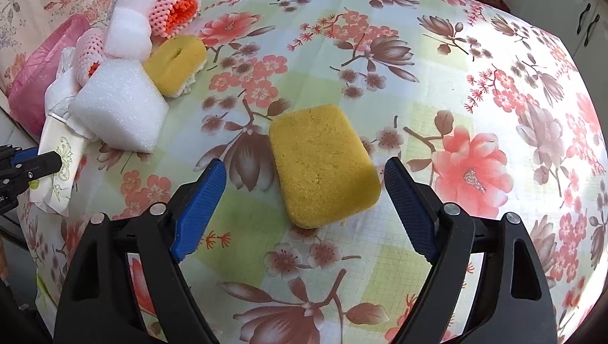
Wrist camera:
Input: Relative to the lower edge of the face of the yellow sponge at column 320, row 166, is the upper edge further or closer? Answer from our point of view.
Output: further
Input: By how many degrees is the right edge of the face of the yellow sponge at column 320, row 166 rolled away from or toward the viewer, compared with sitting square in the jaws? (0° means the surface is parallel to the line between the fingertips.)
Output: 3 deg toward
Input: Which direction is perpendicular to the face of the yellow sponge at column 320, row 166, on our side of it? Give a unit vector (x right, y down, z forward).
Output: [-0.06, -0.33, -0.94]
